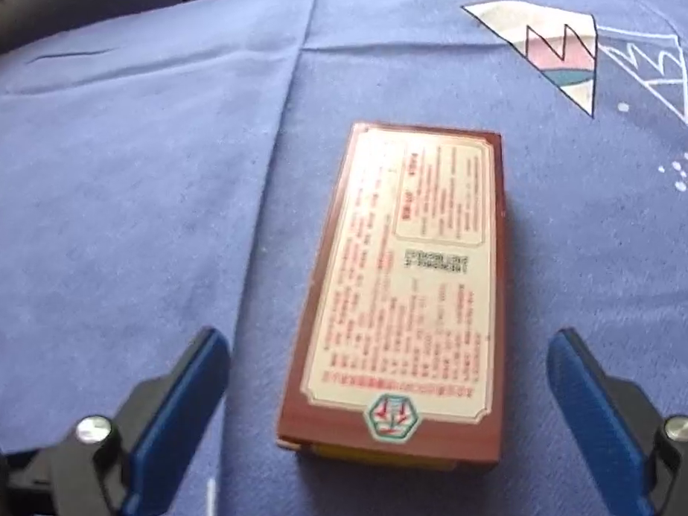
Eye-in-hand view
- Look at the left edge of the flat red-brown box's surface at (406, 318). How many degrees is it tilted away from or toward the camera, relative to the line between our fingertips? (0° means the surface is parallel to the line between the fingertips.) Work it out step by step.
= Normal (right, down, forward): (-0.09, -0.54, -0.84)
Line between the fingertips: (1.00, 0.01, -0.08)
Result: away by 2°
